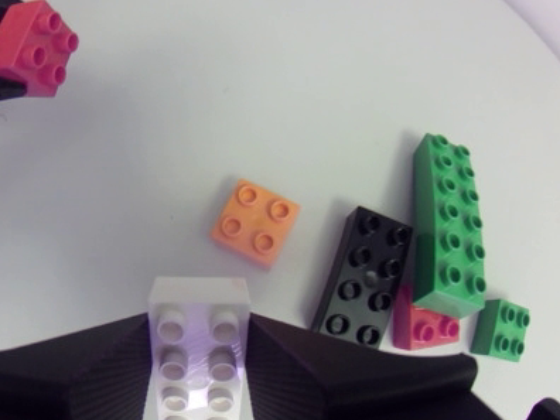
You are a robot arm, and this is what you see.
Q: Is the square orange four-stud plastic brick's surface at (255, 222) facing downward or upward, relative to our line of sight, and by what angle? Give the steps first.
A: Normal (right, down, forward): [0.07, -0.31, -0.95]
Result: 16° up
